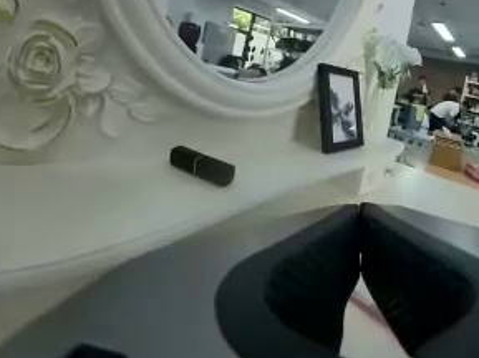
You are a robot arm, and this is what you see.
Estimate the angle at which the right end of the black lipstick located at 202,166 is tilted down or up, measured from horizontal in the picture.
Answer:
23 degrees down.
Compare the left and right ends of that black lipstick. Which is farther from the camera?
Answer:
The left end.
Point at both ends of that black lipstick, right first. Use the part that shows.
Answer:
233,179 and 170,152
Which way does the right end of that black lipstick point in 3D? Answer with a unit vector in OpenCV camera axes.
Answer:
(0.86, 0.33, -0.38)
